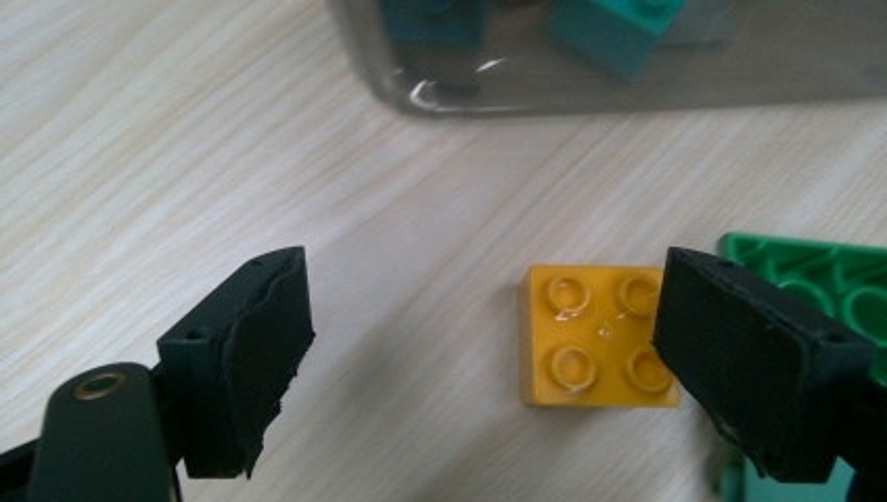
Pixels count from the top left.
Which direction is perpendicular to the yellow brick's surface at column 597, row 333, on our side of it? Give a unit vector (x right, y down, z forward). [-0.04, -0.26, -0.97]
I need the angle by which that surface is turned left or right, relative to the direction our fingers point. 3 degrees left
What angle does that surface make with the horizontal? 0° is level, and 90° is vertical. 3 degrees
